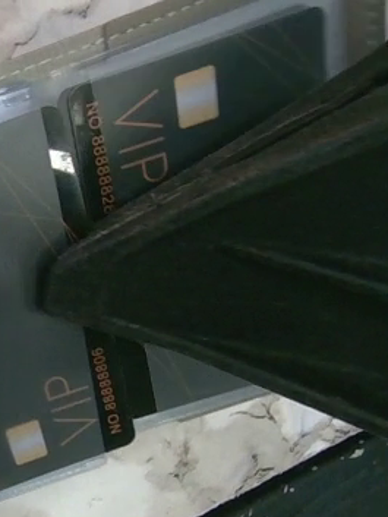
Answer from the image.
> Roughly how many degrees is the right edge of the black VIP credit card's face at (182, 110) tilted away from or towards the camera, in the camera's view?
away by 28°
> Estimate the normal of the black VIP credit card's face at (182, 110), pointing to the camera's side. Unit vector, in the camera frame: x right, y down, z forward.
[0.49, 0.24, -0.84]
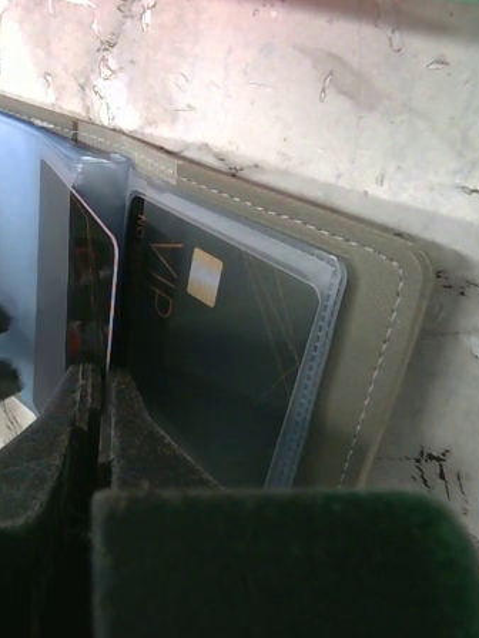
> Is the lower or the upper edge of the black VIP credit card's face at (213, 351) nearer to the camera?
upper
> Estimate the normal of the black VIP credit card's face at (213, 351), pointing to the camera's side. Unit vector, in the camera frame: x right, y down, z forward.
[-0.60, 0.24, -0.77]
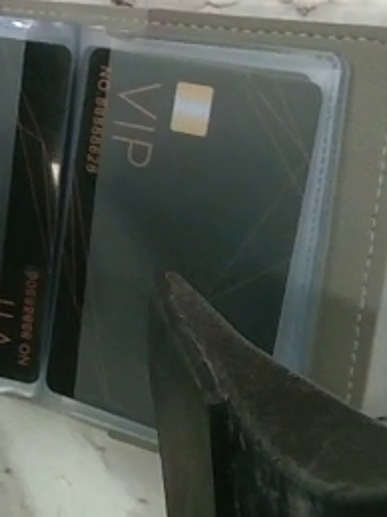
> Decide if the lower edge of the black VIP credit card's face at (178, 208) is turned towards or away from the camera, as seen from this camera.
away
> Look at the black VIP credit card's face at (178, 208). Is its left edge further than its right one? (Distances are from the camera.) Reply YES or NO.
YES
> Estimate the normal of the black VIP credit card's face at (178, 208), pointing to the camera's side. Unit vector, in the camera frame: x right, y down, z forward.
[-0.27, 0.22, -0.94]
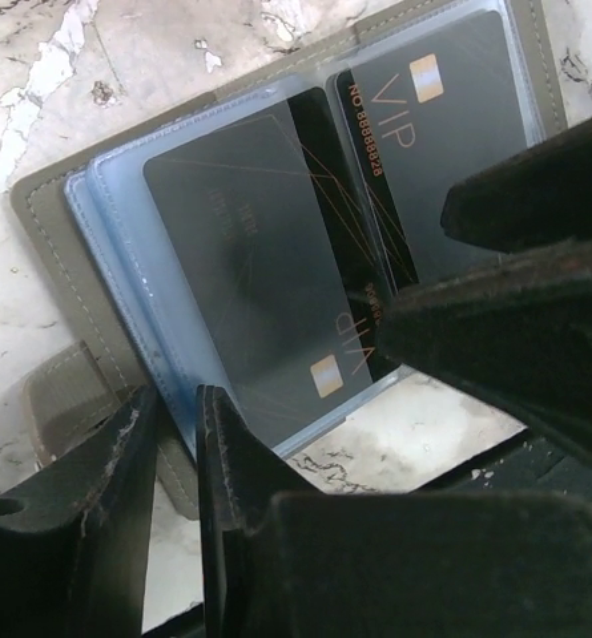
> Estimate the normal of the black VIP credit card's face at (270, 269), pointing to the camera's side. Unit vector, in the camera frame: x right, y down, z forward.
[0.47, 0.19, -0.86]
